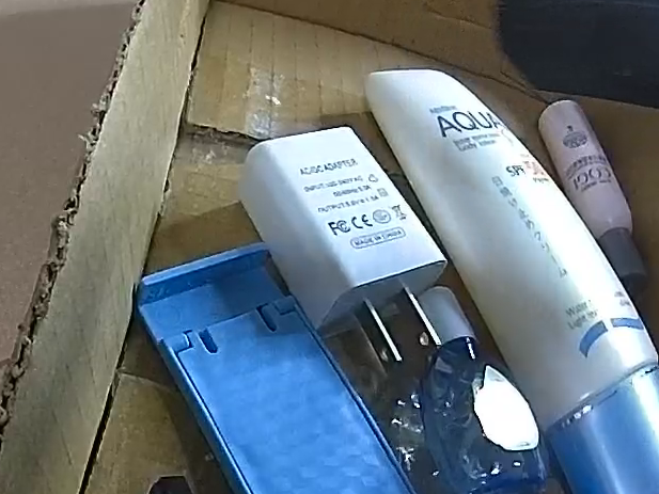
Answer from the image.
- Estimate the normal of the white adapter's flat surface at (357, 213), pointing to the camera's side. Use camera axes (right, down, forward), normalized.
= [0.31, -0.60, -0.73]
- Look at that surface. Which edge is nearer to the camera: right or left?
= left
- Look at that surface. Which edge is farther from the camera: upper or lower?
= upper
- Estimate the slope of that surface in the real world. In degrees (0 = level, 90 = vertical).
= 1 degree
